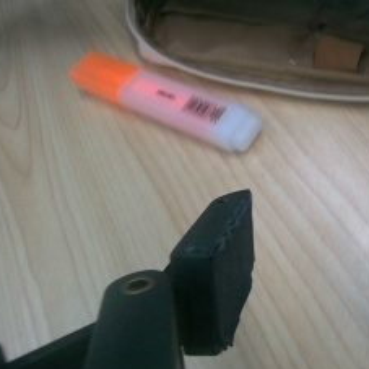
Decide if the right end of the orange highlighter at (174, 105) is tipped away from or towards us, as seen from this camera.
Towards us

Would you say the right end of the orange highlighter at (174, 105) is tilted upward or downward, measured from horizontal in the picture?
Downward

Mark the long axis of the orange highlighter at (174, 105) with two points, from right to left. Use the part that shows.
(256, 139) and (72, 63)

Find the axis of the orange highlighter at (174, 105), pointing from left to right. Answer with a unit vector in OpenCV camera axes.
(0.72, 0.37, -0.58)

